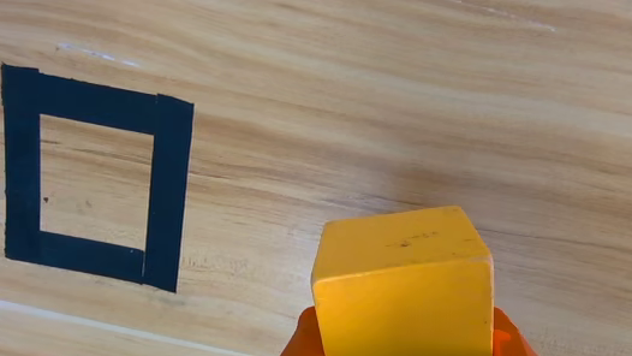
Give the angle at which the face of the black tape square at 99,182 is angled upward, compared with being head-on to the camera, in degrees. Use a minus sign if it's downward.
-4
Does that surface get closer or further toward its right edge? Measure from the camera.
closer
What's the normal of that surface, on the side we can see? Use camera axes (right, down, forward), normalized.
[-0.21, 0.02, -0.98]
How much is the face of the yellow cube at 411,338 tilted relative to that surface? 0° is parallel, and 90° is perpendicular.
13 deg
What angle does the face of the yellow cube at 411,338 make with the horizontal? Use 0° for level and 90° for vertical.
13 deg
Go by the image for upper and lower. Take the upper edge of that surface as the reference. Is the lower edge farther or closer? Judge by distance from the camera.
farther
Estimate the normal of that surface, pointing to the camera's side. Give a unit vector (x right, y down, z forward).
[-0.11, 0.22, -0.97]
